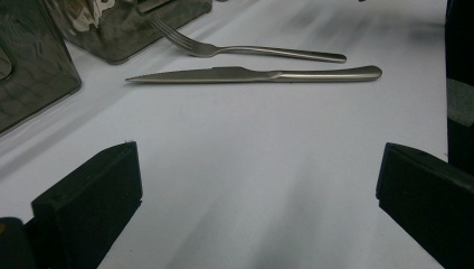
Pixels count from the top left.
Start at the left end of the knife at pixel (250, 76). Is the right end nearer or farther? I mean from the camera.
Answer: Farther.
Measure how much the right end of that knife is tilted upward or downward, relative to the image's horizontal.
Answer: 0 deg.
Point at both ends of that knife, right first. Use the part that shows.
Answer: (381, 75) and (126, 77)
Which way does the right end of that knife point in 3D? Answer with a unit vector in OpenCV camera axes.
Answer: [0.99, -0.04, 0.15]
